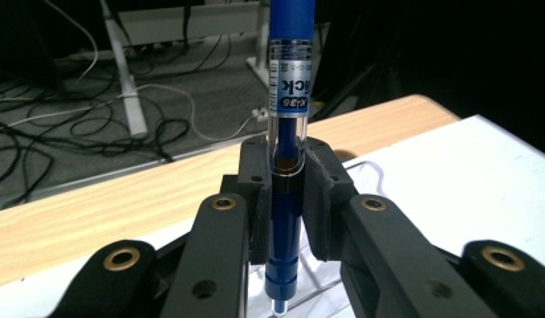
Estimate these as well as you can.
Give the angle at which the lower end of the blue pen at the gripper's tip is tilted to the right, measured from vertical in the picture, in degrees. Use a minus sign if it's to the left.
-2
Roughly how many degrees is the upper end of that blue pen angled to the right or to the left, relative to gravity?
Left by 11°
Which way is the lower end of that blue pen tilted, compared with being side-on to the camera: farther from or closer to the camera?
Farther
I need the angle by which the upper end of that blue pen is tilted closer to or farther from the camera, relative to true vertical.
Farther by 29°
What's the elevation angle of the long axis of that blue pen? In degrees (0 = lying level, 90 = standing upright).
60°
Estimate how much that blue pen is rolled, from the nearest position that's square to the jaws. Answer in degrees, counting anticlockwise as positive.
0
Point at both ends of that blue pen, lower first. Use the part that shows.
(282, 315) and (292, 0)
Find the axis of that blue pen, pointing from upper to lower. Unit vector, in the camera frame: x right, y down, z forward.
(-0.01, 0.96, 0.27)
